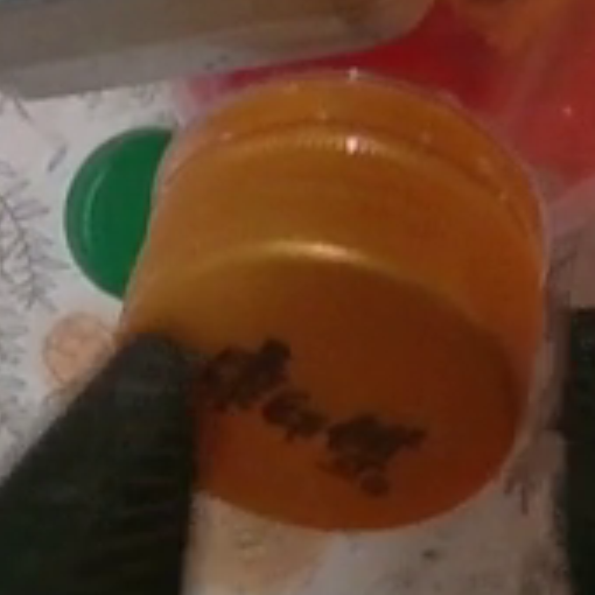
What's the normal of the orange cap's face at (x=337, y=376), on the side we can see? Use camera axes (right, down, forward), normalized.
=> x=-0.12, y=0.65, z=-0.75
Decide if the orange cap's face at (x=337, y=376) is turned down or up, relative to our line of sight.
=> down
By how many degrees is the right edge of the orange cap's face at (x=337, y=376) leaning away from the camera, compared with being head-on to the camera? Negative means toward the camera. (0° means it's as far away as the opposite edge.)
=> -7
